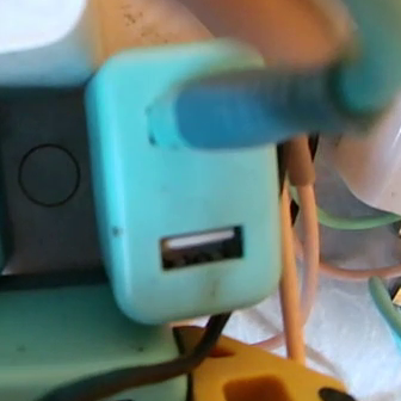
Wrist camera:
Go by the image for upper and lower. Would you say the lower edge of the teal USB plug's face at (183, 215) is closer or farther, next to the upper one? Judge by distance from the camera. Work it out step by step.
Normal (right, down, forward): [0.18, 0.22, -0.96]
Result: farther
